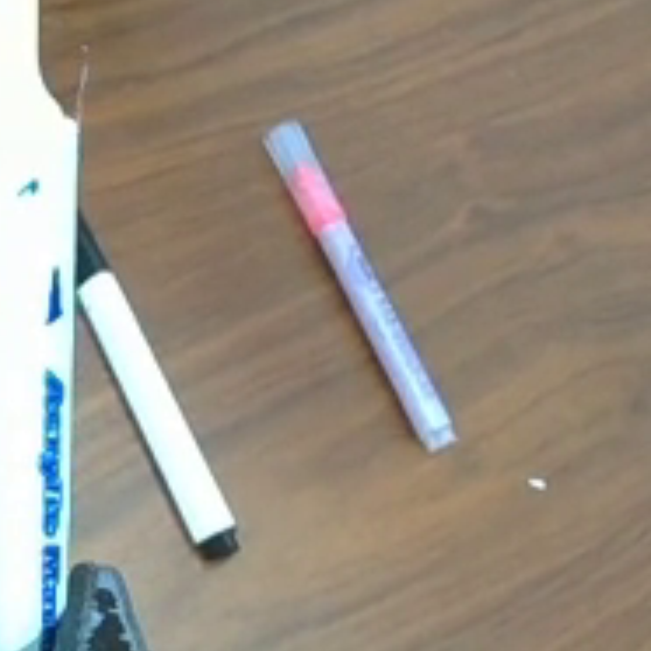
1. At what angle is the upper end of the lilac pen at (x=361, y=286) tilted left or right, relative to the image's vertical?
Left by 27°
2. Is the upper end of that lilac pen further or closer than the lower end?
Further
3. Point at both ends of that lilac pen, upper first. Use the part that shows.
(x=278, y=126) and (x=445, y=448)
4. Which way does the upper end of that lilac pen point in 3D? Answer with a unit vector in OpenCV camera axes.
(-0.44, -0.87, 0.22)
